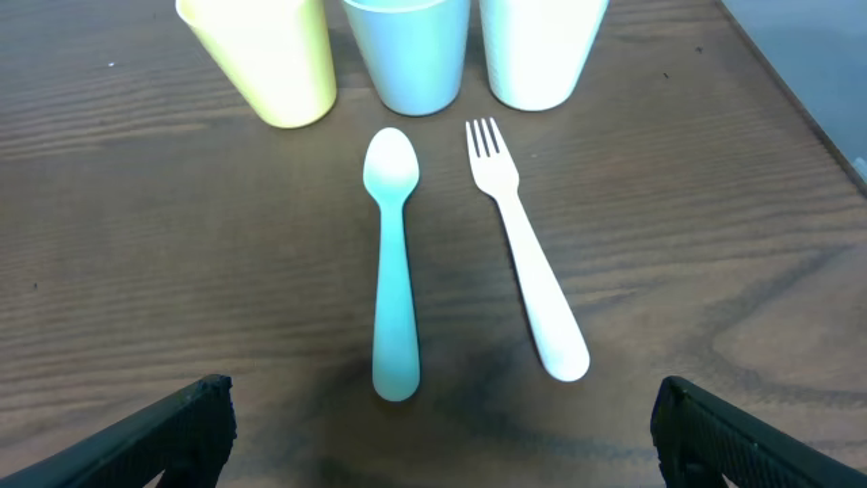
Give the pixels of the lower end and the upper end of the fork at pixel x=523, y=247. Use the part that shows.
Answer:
x=573, y=380 and x=475, y=118
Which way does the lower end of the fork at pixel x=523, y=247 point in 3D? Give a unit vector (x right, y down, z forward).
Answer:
[0.20, 0.82, -0.53]
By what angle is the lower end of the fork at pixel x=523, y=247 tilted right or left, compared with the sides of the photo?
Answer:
Right by 21°.
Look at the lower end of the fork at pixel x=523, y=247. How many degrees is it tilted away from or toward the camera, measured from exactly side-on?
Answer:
Toward by 31°.
